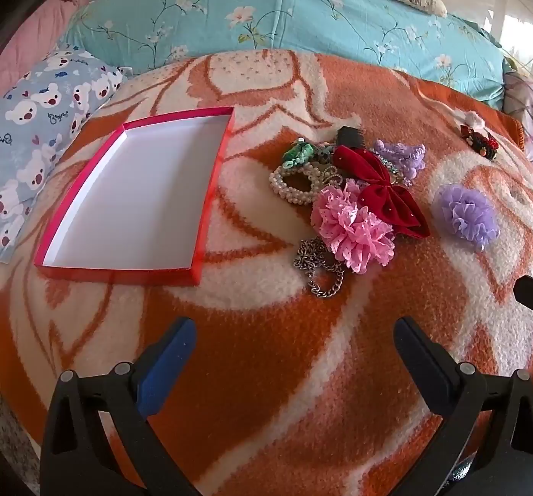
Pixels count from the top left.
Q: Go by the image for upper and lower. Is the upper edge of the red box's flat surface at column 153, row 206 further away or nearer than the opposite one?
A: Further away
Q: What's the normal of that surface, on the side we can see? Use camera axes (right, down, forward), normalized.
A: (-0.01, -0.53, -0.85)
